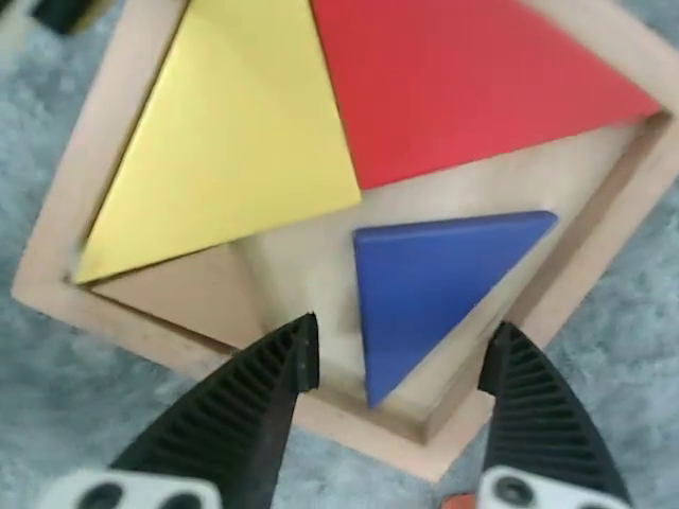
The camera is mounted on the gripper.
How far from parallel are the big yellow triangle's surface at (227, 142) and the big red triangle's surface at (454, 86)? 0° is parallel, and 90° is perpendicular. 4°
